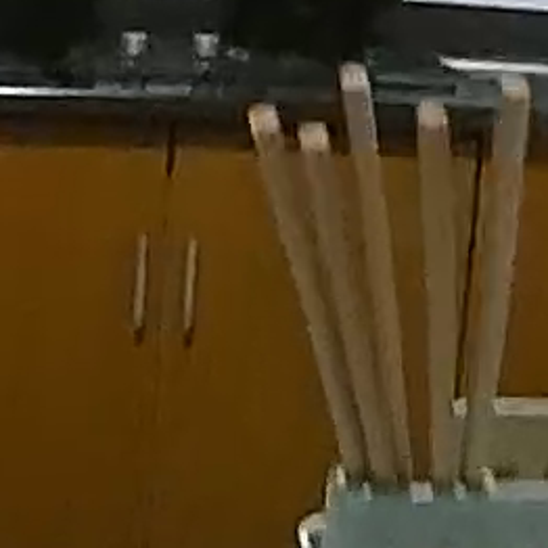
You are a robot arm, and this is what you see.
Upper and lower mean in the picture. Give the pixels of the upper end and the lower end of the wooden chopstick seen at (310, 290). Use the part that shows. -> (259, 102) and (357, 479)
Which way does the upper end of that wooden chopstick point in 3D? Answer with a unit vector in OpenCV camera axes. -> x=-0.22, y=-0.76, z=-0.61
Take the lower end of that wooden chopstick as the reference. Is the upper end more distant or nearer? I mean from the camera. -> nearer
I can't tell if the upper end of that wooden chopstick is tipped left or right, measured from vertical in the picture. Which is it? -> left
